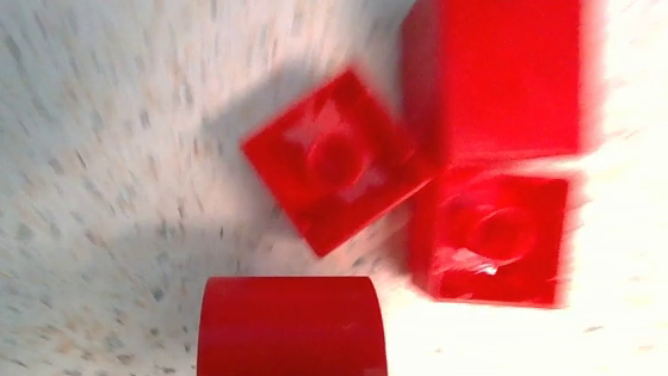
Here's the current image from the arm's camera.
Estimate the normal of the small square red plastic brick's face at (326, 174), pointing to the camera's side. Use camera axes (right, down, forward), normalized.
[0.11, -0.01, -0.99]

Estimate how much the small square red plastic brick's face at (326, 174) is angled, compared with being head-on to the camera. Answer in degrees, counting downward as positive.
-2

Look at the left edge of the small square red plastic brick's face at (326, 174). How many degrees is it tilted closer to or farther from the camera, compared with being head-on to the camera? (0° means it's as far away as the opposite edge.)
closer to the camera by 6°

